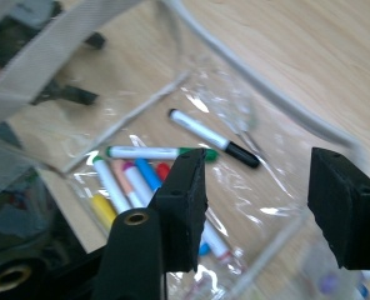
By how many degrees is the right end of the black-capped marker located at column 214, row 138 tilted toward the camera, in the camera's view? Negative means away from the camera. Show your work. Ends: right column 259, row 164; left column 169, row 111
Axis, left to right (right, down, forward): [0.78, 0.50, -0.37]
Result: 19
